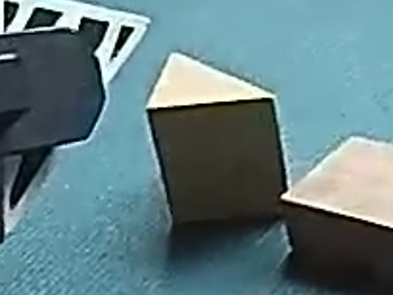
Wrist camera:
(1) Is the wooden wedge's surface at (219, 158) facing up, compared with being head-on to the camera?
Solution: no
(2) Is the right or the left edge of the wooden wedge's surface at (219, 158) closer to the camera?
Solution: the right edge
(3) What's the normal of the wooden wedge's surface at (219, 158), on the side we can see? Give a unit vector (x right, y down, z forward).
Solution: (-0.24, 0.51, -0.83)
